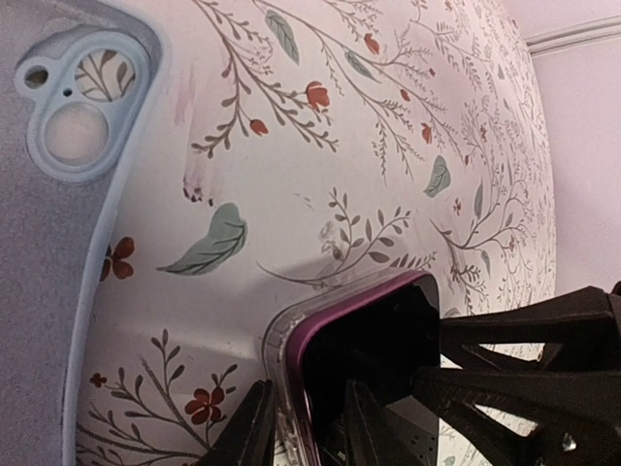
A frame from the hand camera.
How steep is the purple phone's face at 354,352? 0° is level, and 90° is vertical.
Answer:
4°.
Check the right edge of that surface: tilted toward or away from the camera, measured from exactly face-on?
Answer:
Away from the camera.
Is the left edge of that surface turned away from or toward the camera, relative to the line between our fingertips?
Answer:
Toward the camera.
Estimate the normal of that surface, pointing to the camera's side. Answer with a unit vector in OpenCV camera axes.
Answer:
x=0.60, y=-0.06, z=-0.80
